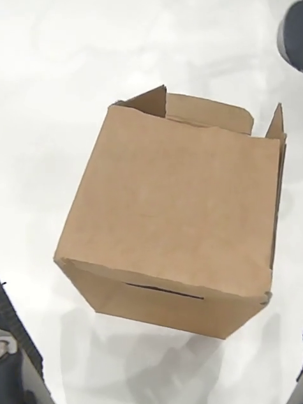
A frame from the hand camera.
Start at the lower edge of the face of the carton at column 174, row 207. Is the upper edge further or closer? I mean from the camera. Further
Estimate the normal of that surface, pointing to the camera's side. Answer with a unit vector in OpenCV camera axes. x=0.03, y=-0.59, z=-0.81
